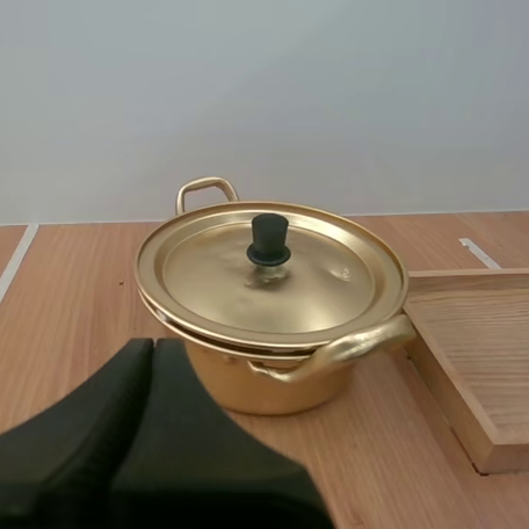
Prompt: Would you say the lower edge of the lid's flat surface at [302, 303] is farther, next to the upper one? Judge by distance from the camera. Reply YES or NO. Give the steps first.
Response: Normal (right, down, forward): x=0.05, y=-0.85, z=-0.52
Result: NO

